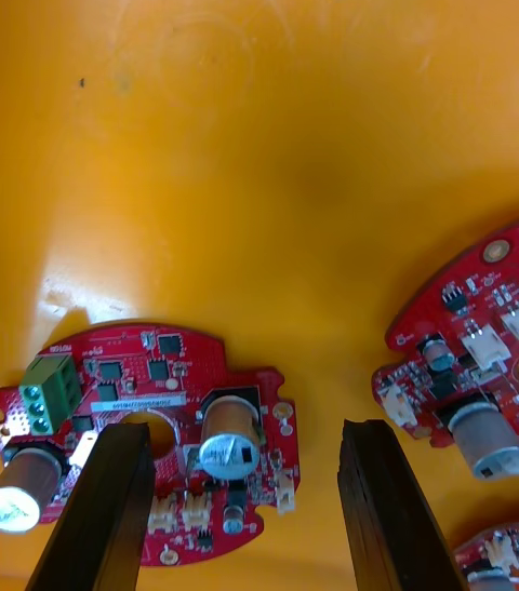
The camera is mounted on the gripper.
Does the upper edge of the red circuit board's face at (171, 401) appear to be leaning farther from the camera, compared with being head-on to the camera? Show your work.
Normal (right, down, forward): [0.03, 0.40, -0.92]
Result: Nope.
